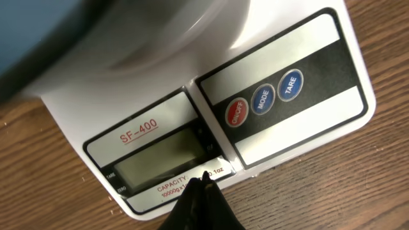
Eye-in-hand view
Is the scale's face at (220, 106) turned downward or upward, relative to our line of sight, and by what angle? 15 degrees down
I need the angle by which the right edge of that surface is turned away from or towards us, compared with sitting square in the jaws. 3 degrees towards
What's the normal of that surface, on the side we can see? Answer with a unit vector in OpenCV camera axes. x=-0.05, y=0.30, z=-0.95
